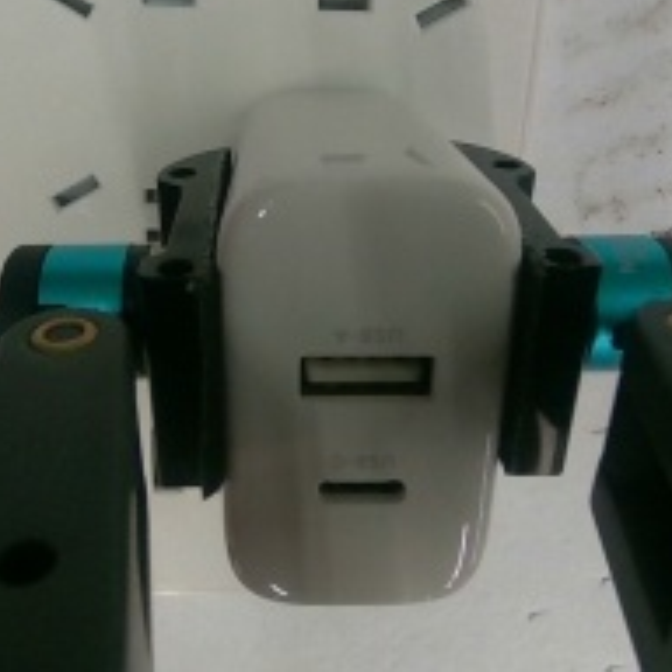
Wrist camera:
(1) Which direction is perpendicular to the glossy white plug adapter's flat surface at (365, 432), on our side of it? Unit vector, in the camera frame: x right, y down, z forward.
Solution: (0.09, 0.42, -0.90)
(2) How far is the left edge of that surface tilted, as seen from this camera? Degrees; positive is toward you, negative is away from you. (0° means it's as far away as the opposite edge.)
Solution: 8
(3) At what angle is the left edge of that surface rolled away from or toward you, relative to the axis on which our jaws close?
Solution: 0 deg
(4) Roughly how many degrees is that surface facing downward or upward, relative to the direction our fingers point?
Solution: 1 deg down
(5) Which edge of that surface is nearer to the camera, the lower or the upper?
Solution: Upper
